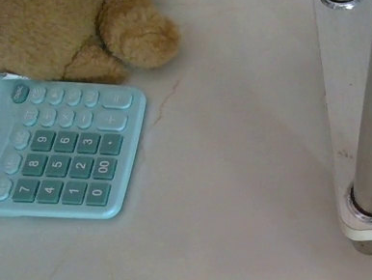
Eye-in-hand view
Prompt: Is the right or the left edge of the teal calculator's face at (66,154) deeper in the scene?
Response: left

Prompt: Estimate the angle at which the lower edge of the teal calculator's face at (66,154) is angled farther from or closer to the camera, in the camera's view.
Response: closer by 34 degrees

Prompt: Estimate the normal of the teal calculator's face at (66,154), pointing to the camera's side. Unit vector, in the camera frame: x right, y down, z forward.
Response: [-0.19, -0.55, -0.81]

